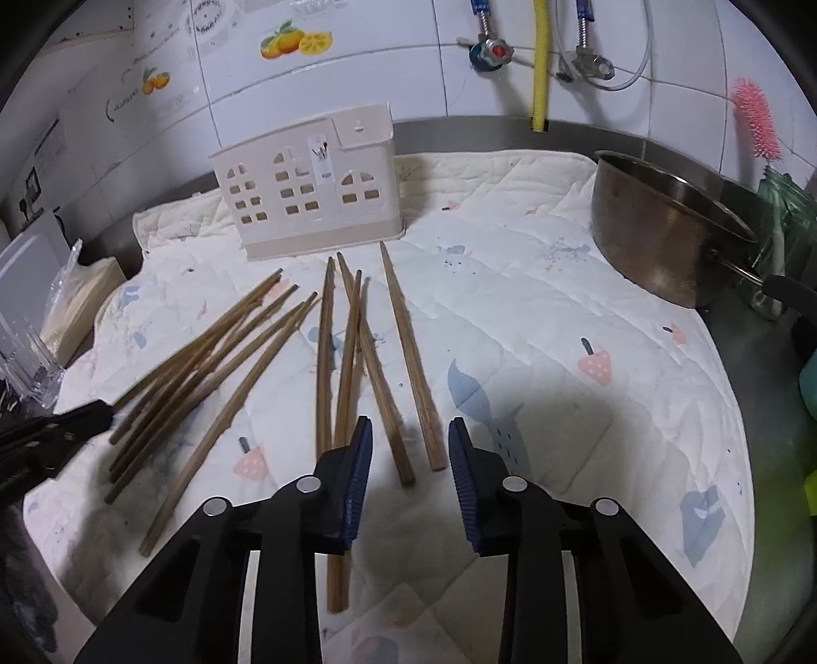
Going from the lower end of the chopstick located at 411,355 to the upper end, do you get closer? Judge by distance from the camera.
no
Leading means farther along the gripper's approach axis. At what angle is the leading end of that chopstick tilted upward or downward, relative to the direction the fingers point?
up by 31 degrees
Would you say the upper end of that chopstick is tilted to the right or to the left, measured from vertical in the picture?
left
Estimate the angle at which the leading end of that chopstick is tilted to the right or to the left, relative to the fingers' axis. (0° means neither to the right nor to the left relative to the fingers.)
left by 12 degrees
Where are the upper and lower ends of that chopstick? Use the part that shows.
382,241 and 440,470
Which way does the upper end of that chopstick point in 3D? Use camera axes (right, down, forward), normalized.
x=-0.18, y=-0.67, z=0.72
